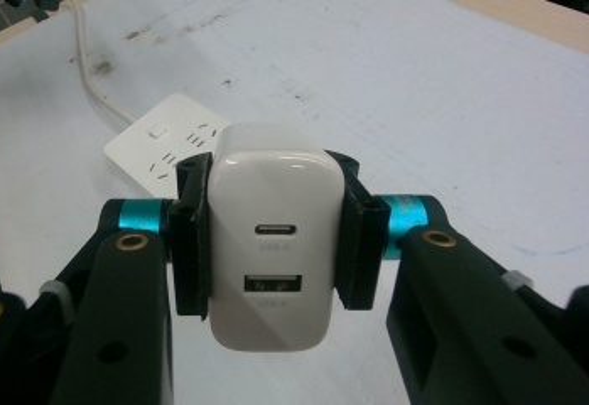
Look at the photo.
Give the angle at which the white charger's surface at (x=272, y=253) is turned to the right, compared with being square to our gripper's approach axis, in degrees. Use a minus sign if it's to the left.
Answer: -2
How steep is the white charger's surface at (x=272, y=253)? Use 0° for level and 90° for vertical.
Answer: 52 degrees
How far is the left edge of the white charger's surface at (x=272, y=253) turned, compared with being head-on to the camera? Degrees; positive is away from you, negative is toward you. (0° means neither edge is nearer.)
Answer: -4
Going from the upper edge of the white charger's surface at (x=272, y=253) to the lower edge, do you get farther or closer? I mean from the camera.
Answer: Farther
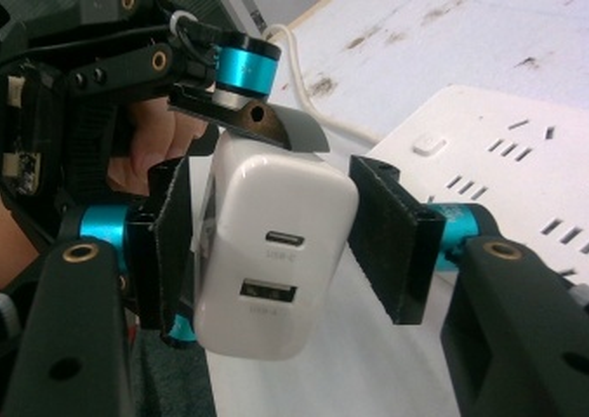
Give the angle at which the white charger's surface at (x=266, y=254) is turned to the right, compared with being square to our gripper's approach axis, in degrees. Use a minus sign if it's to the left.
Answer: 4
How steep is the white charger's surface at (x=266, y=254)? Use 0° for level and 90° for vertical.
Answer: 72 degrees
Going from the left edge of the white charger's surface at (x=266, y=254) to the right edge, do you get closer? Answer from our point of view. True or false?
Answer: False
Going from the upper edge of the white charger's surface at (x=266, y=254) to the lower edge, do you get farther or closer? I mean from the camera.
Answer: Farther
